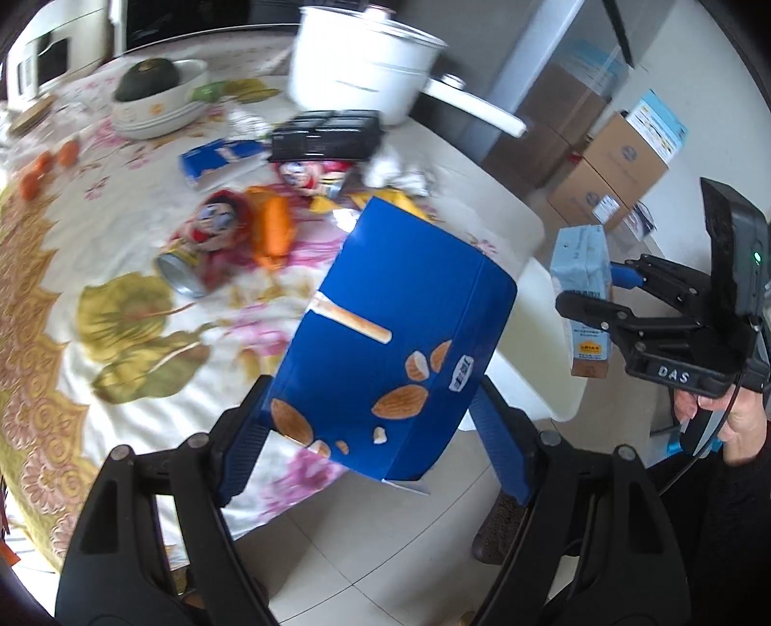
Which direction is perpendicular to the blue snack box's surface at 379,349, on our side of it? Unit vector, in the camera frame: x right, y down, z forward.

(0.11, -0.13, -0.99)

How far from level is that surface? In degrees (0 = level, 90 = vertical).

24 degrees

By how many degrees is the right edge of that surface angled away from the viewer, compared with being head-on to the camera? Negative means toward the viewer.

5

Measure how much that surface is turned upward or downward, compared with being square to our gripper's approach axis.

upward by 25 degrees

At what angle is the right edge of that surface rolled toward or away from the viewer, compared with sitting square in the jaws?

away from the viewer by 3 degrees

